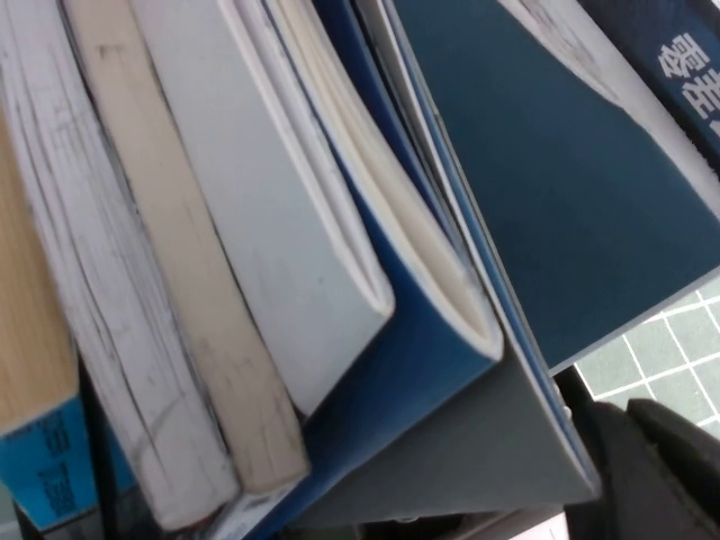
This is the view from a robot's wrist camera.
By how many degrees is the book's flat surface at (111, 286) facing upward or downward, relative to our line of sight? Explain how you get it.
Normal (right, down, forward): (0.32, -0.48, -0.81)
Result: up by 28°
